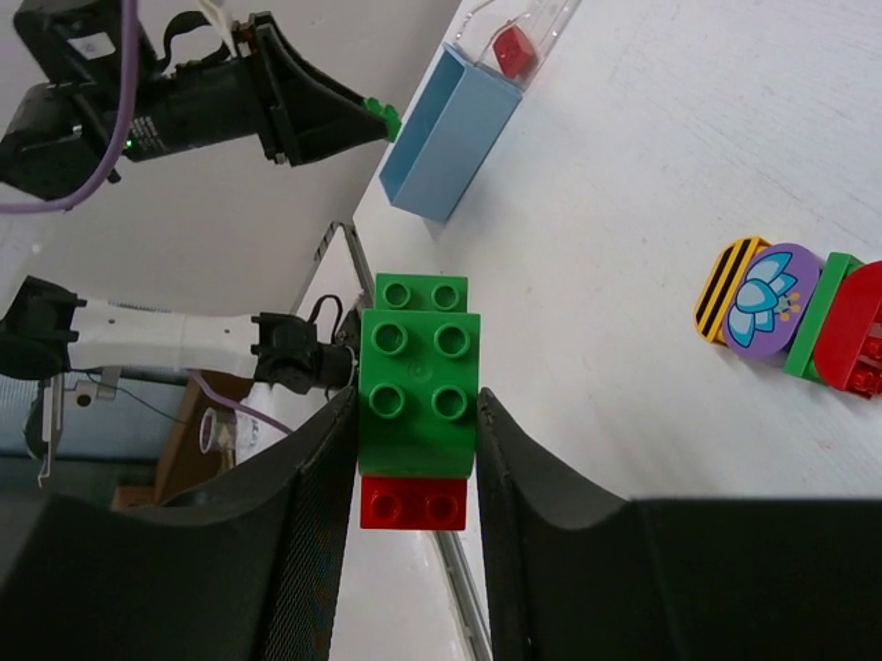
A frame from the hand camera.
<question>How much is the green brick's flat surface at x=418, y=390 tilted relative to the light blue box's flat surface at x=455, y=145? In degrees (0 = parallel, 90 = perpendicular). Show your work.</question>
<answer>Normal (right, down, forward): x=0.05, y=-0.08, z=-1.00
Other normal: x=0.30, y=0.66, z=-0.68
Result: 50 deg</answer>
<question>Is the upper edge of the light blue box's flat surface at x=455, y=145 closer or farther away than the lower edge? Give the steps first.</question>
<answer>Normal (right, down, forward): x=0.30, y=0.66, z=-0.68
Result: Closer</answer>
